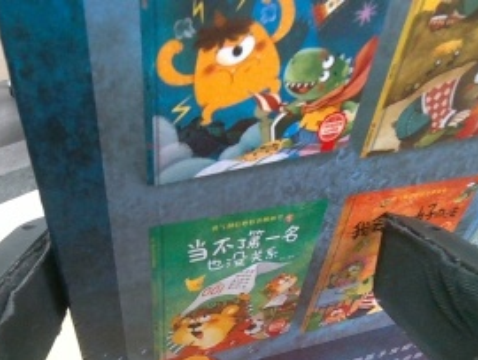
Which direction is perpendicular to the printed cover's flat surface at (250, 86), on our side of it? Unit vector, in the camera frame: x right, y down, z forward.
x=0.37, y=0.48, z=-0.80
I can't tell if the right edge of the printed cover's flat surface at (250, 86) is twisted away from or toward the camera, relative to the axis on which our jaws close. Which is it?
Away.
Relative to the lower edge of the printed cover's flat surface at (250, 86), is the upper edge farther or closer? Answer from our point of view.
Closer.
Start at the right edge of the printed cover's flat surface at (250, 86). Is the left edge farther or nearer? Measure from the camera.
Nearer.
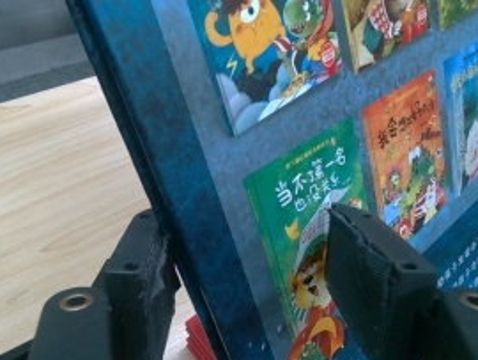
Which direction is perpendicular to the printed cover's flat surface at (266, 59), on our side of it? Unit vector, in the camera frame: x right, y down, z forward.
x=0.56, y=0.07, z=-0.82
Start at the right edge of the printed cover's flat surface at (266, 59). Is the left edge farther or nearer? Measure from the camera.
Nearer.
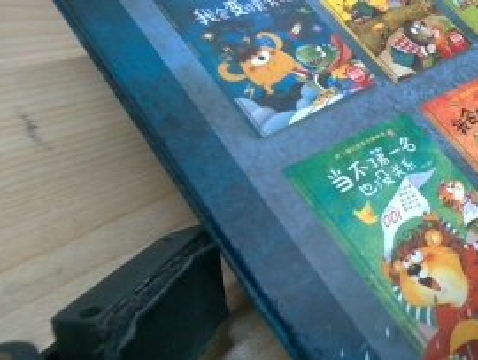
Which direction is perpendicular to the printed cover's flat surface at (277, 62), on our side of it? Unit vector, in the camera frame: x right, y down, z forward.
x=0.01, y=-0.53, z=-0.85
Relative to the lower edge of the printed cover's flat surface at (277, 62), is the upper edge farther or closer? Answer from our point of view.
Farther.
